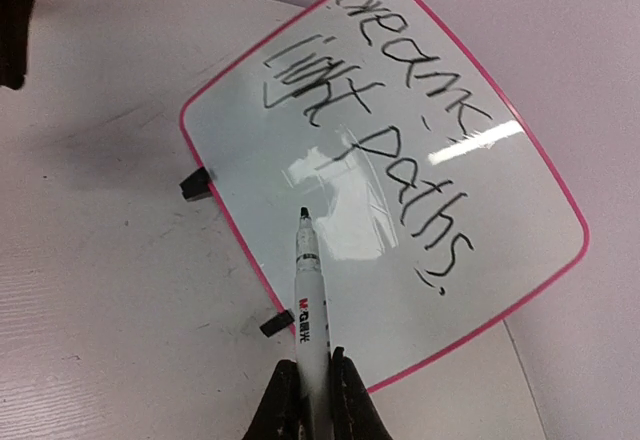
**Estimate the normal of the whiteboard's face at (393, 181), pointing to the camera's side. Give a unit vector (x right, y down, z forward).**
(-0.25, 0.00, -0.97)

